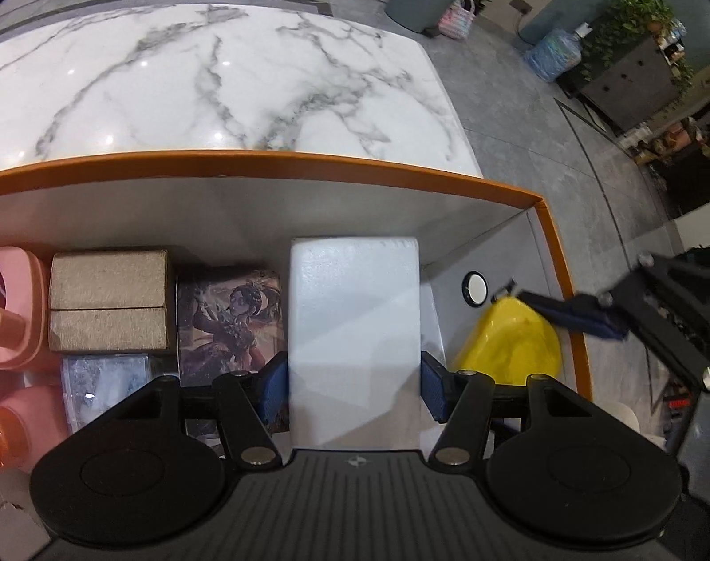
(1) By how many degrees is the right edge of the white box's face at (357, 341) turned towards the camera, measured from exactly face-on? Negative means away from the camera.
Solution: -3
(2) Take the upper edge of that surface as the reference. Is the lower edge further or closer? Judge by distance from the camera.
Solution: Closer.
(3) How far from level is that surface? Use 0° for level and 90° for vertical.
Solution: 20 degrees.
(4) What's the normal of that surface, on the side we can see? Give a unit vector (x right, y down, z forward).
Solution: x=0.05, y=-0.36, z=-0.93
